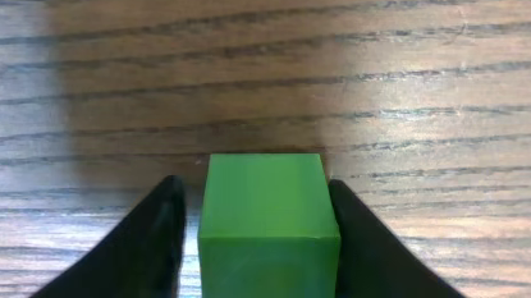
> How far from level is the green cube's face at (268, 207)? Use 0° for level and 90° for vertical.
86°
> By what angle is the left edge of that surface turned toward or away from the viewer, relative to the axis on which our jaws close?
1° toward the viewer
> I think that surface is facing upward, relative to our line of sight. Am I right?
yes
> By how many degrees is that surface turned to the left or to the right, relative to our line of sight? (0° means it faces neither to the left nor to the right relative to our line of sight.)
4° to the right
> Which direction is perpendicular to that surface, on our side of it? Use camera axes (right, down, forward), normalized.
(0.05, -0.80, -0.60)
